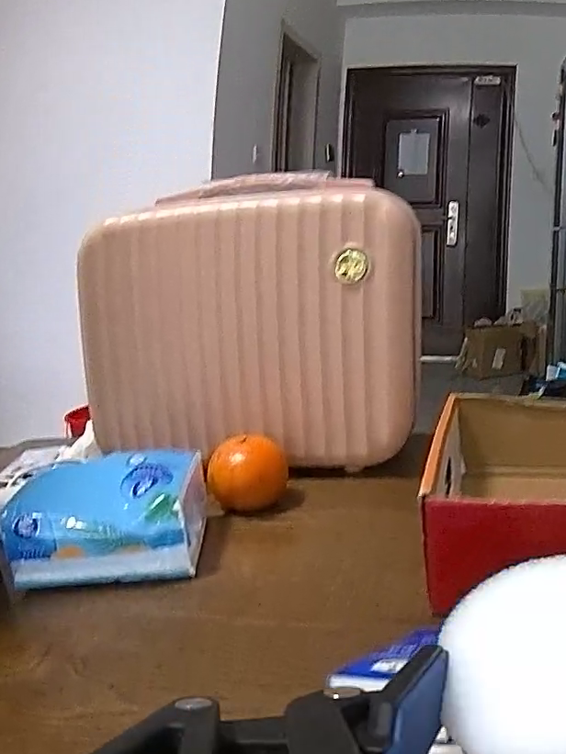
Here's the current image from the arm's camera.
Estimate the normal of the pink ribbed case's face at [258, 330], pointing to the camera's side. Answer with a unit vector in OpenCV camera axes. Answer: x=-0.25, y=0.21, z=-0.95
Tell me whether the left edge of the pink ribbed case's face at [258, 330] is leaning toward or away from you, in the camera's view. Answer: Away from me.
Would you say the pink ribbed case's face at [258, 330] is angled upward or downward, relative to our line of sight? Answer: Downward.
